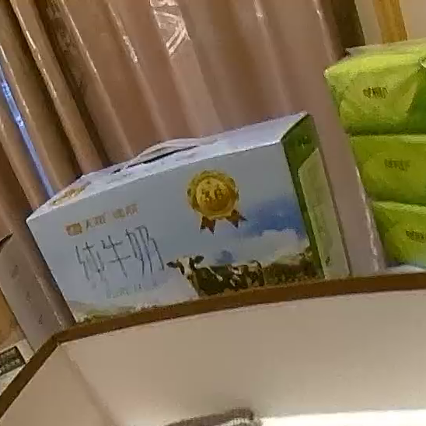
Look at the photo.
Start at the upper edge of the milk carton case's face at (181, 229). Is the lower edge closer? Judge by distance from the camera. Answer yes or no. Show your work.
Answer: Normal (right, down, forward): [-0.31, 0.34, -0.89]
Result: No
